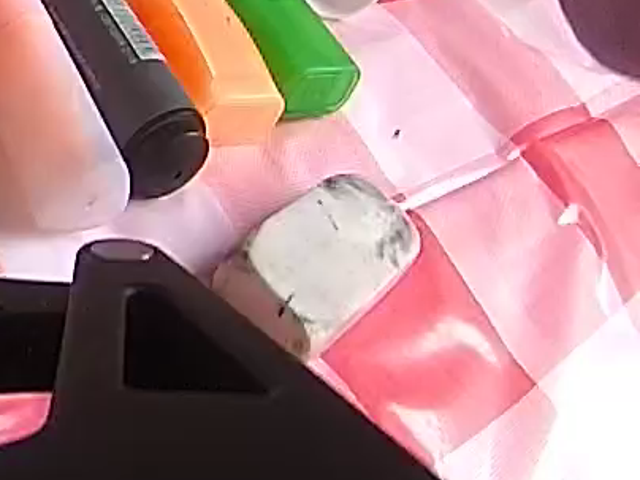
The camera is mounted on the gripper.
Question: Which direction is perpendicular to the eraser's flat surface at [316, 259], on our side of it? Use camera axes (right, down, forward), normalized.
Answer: (0.59, -0.60, -0.54)

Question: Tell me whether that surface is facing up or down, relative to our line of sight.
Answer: up

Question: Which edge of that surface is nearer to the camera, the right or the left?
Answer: left

